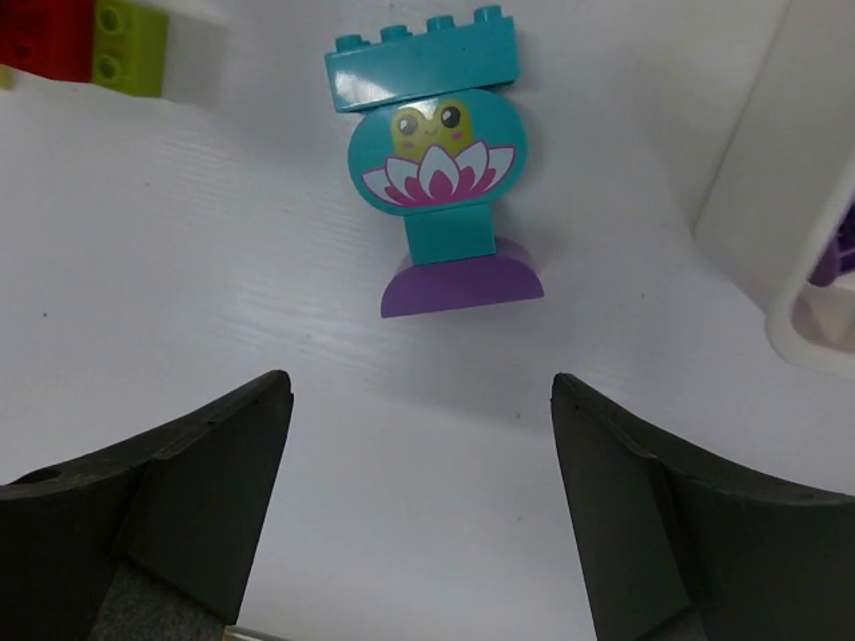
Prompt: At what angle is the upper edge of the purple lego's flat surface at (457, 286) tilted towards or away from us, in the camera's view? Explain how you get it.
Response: Normal (right, down, forward): [-0.09, 0.37, -0.92]
Result: 18 degrees towards

